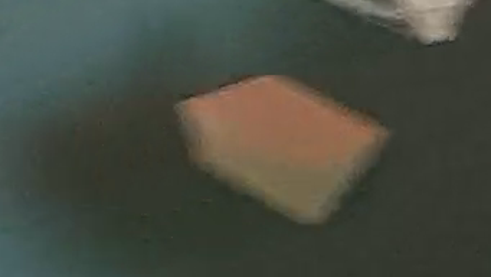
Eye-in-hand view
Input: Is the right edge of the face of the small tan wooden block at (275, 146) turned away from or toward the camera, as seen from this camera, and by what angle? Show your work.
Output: Normal (right, down, forward): [-0.03, -0.49, -0.87]
Result: 0 degrees.
